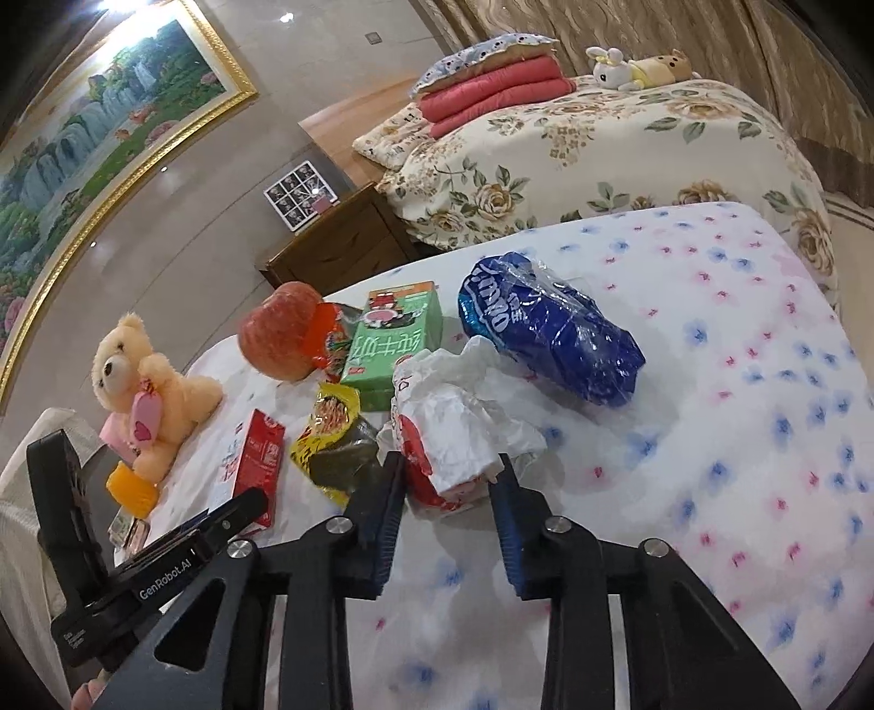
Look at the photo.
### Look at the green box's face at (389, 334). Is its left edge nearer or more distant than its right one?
More distant

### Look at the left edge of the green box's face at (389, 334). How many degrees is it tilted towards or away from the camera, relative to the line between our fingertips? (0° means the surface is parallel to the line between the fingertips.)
Away from the camera by 11°

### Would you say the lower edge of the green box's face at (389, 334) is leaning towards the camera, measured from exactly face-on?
Yes

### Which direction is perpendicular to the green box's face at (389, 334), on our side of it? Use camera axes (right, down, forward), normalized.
(-0.20, -0.69, -0.69)

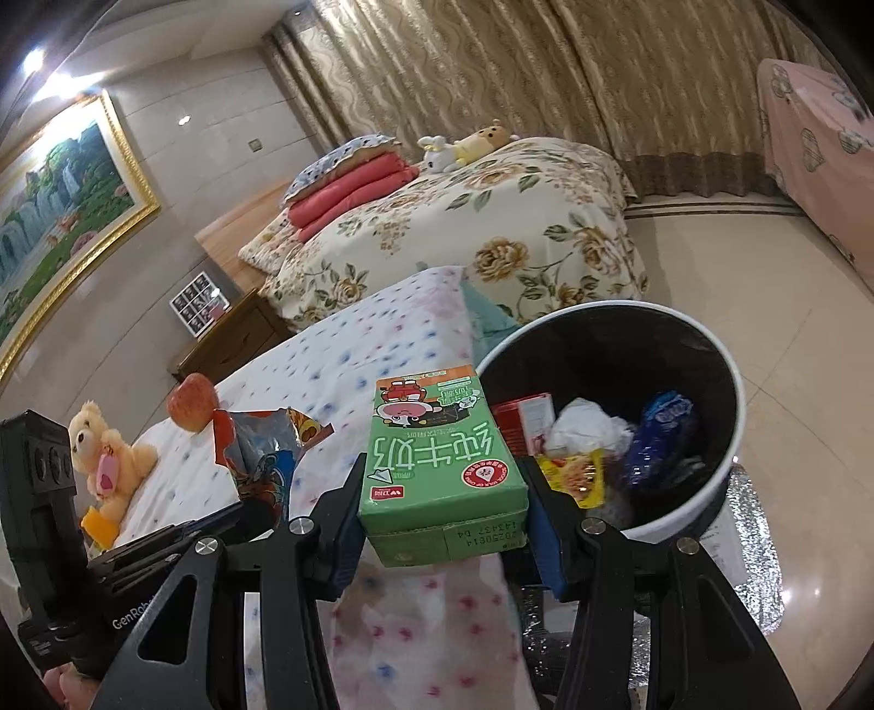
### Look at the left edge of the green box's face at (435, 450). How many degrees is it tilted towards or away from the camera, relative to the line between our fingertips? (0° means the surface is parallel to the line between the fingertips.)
Away from the camera by 8°

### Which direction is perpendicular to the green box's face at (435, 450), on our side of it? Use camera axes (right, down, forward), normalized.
(-0.15, -0.90, -0.40)

